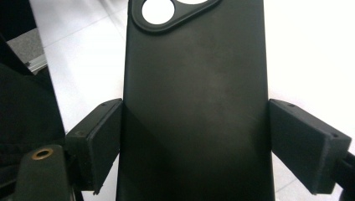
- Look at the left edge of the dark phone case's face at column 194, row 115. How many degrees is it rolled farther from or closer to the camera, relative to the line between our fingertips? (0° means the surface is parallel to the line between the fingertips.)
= 1° farther from the camera
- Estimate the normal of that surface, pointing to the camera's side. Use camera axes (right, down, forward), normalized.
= x=-0.01, y=-0.10, z=-1.00
